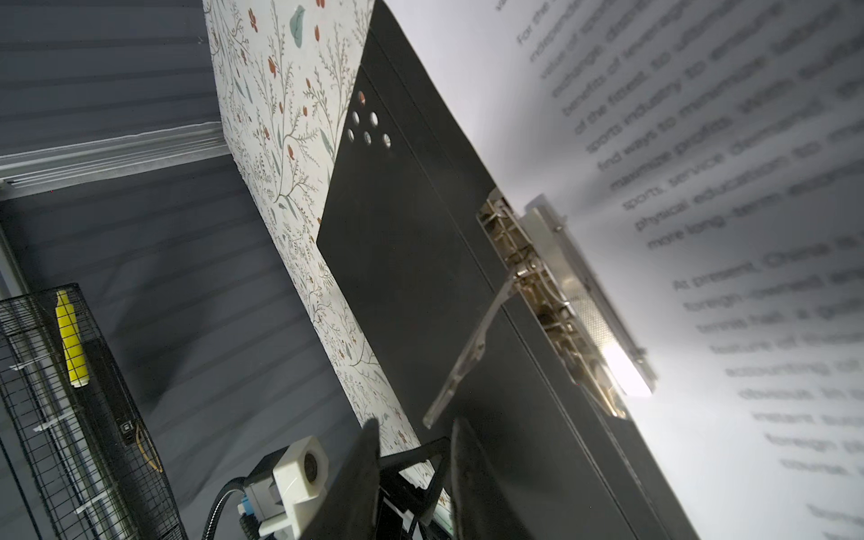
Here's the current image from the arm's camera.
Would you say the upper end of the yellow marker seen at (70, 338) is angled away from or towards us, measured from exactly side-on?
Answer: Away from us
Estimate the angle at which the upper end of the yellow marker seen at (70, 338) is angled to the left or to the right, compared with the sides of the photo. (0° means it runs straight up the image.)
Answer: To the left by 12 degrees
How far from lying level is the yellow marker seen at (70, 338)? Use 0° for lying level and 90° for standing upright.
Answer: 7 degrees
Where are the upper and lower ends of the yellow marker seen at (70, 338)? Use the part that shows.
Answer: (60, 289) and (80, 386)
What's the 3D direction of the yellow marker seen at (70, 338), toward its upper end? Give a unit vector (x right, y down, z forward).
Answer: (-0.40, -0.91, 0.12)
